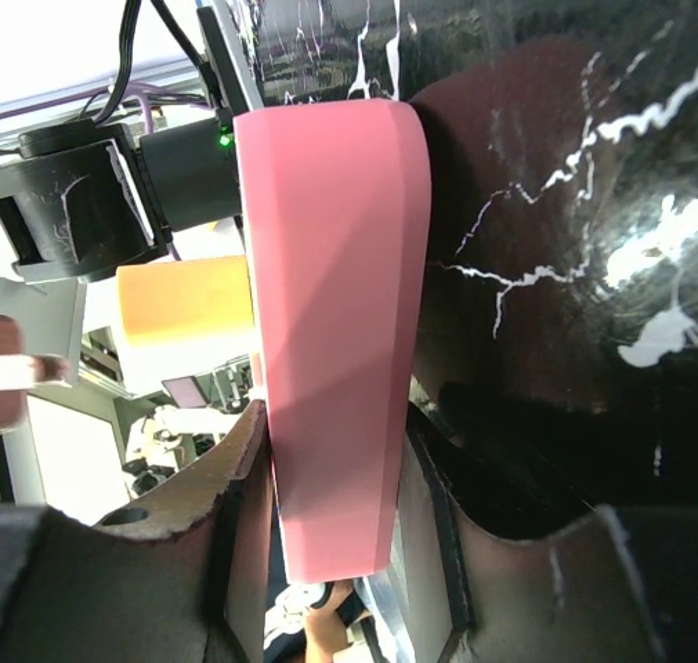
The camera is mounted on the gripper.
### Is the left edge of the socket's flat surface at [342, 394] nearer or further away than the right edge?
Nearer.

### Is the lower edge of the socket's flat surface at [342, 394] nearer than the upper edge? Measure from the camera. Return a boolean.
False

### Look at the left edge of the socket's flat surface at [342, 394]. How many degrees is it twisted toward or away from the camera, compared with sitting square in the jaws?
Toward by 8°.

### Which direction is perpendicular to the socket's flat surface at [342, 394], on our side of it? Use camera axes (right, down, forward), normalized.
x=0.15, y=0.64, z=-0.76

